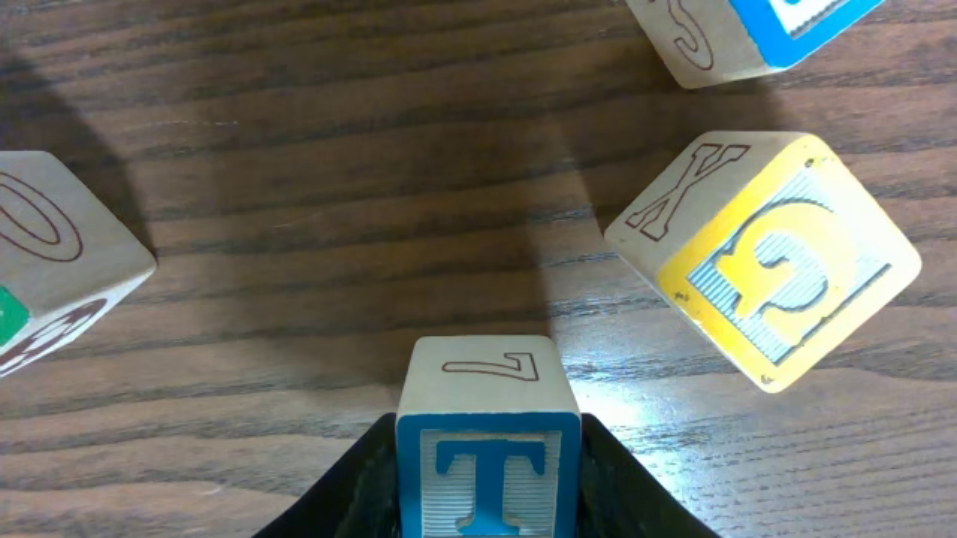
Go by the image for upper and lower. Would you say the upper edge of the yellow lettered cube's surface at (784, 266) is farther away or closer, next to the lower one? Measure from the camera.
Closer

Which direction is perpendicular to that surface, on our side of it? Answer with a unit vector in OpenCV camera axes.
x=0.01, y=0.28, z=-0.96

